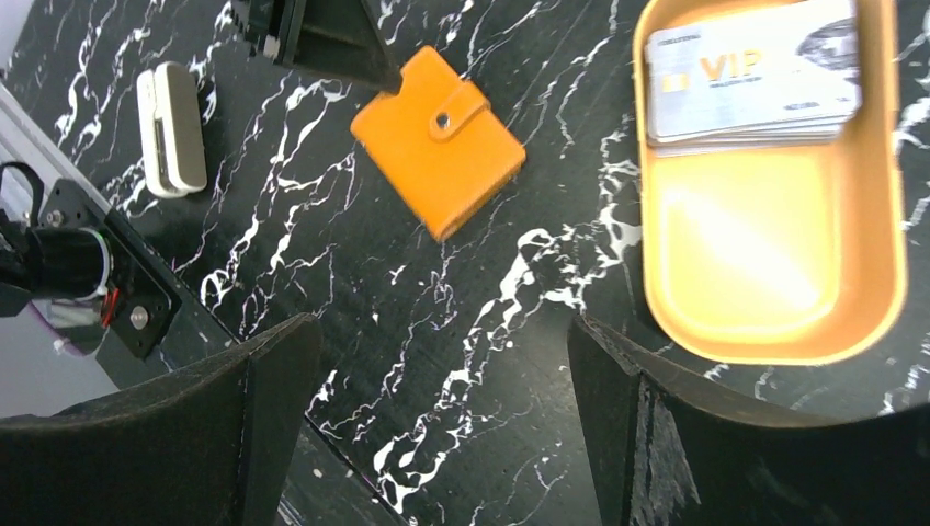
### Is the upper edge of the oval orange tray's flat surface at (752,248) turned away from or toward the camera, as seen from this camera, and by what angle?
3 degrees away from the camera

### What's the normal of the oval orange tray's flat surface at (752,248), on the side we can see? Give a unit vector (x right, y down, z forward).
x=-0.36, y=-0.02, z=-0.93

